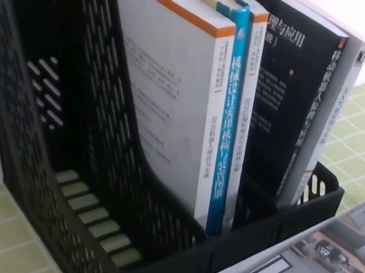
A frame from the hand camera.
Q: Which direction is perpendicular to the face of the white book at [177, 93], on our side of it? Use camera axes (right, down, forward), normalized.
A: x=-0.81, y=0.31, z=-0.51
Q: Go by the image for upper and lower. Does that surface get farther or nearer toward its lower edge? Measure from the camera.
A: farther
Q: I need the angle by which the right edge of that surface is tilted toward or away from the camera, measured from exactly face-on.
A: 57° toward
